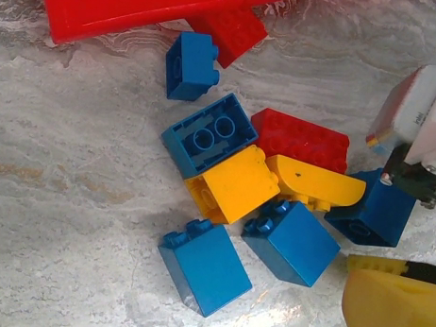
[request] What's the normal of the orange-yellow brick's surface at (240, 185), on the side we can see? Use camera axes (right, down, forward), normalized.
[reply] x=0.39, y=-0.18, z=-0.90
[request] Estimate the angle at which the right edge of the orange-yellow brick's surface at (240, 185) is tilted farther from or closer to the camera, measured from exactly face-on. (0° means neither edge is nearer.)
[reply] Farther by 26°
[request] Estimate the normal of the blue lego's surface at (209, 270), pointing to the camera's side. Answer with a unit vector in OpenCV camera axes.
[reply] x=0.37, y=-0.16, z=-0.91
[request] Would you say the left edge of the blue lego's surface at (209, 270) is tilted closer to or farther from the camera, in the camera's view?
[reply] Closer
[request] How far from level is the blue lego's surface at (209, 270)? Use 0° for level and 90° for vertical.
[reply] 2°
